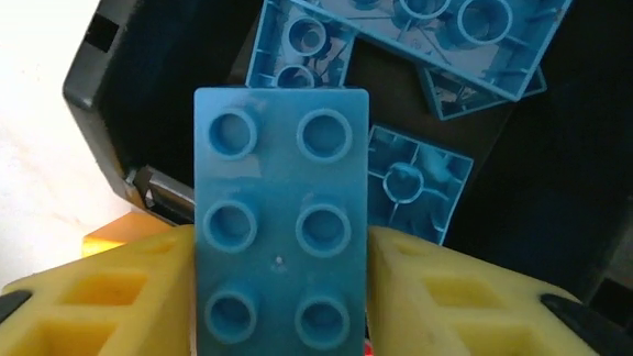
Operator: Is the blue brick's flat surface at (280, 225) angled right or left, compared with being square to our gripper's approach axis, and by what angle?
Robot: 3° left
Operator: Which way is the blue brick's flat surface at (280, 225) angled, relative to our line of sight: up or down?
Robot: down
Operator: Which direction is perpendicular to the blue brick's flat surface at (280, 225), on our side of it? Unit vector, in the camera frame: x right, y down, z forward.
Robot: x=0.04, y=0.21, z=-0.98
